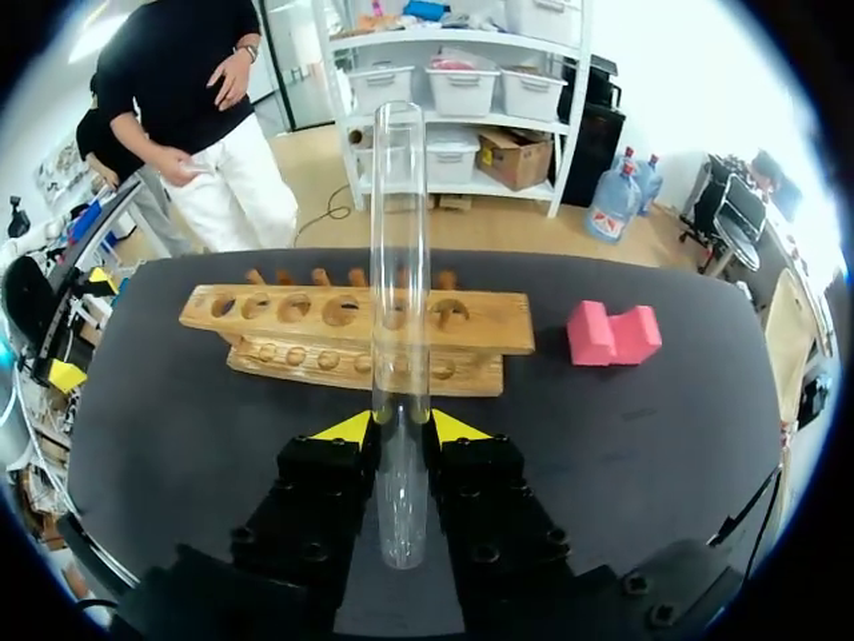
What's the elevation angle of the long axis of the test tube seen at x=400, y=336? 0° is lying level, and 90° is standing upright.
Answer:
30°
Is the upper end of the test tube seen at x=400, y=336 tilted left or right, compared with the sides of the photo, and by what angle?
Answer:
Left by 1°
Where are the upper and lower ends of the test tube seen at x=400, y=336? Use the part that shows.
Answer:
x=400, y=102 and x=406, y=568
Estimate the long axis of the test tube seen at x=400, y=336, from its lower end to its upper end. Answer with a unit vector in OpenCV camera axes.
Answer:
x=-0.02, y=-1.00, z=0.02
